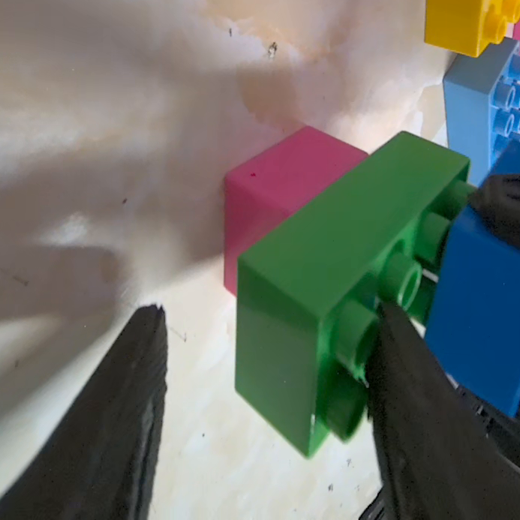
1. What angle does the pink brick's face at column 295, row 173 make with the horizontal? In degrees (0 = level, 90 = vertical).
89°.
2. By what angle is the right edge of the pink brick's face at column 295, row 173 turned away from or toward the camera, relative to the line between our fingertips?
Away from the camera by 1°.
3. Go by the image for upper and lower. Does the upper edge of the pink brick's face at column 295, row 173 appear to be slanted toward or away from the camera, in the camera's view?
Away from the camera.
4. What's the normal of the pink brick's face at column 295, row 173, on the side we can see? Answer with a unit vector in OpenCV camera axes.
(0.02, -0.73, -0.68)
